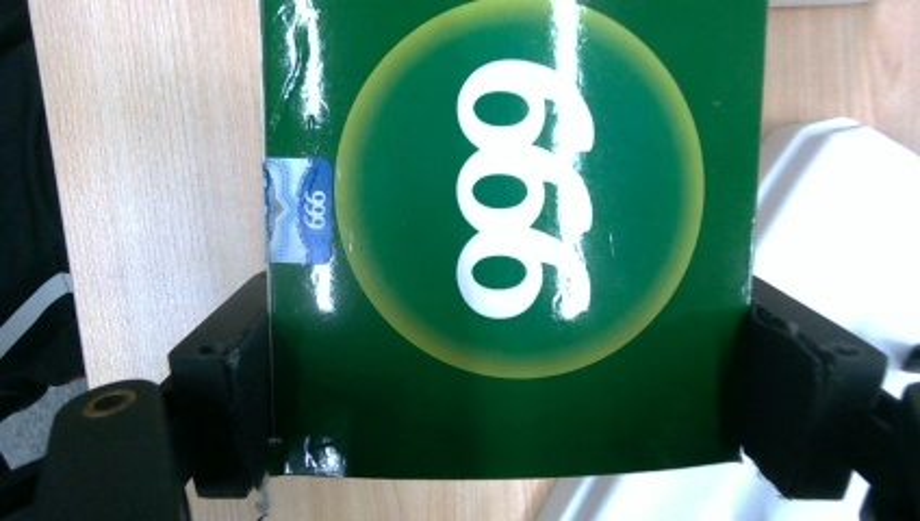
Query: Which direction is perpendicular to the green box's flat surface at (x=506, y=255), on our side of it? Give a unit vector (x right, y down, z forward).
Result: x=0.03, y=0.10, z=-0.99
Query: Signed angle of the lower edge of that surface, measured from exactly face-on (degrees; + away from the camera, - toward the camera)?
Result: 5
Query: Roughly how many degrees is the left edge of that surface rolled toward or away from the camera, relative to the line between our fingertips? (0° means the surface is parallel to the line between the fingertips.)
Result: 1 degree toward
